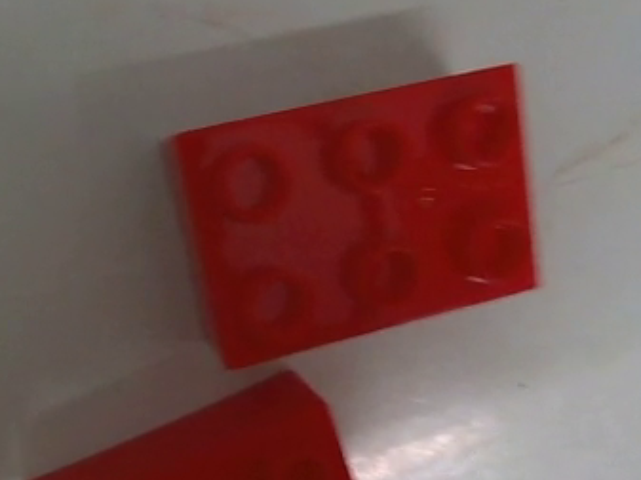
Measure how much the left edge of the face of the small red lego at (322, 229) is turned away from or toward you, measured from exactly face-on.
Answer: 17° toward
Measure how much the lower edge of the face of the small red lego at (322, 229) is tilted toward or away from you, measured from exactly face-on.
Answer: 2° away
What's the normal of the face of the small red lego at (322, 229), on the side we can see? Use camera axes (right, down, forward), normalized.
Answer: (0.29, 0.05, -0.96)
